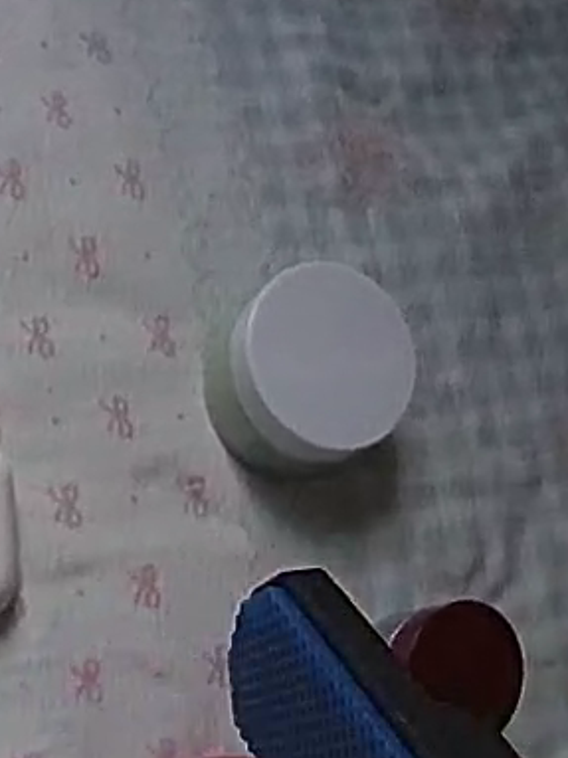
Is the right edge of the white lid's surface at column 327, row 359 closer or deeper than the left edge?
Deeper.
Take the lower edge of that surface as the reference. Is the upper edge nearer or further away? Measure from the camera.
Further away.
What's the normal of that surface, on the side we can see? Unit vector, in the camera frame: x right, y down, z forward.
(0.45, -0.32, -0.83)
